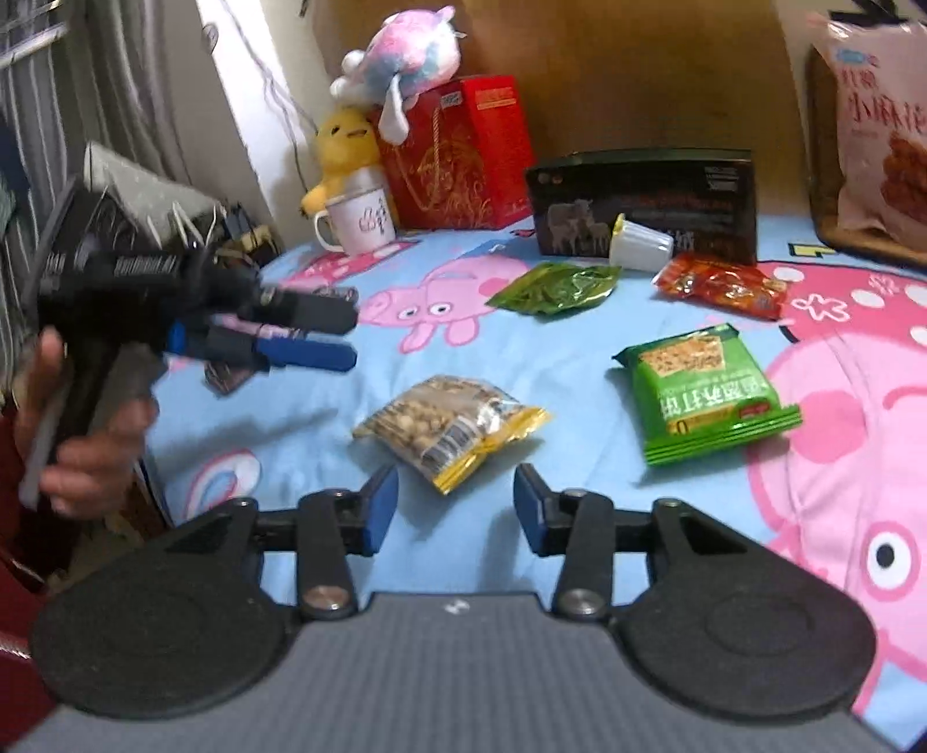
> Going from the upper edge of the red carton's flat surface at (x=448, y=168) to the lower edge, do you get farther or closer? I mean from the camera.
farther
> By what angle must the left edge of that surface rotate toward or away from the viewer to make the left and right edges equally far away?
turn it toward the viewer by 43 degrees
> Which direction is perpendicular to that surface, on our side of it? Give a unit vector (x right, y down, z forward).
[-0.65, 0.54, -0.54]
